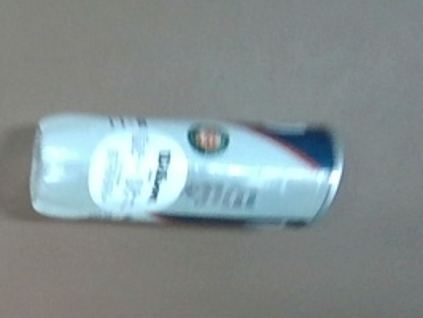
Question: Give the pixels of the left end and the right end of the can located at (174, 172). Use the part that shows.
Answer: (31, 166) and (340, 178)

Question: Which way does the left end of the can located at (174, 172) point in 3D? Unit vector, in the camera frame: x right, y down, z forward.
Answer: x=-0.93, y=-0.10, z=-0.35

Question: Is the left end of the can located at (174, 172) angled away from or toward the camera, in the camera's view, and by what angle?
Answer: toward the camera by 19 deg

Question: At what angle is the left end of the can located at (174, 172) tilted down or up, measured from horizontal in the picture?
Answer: up by 2 deg

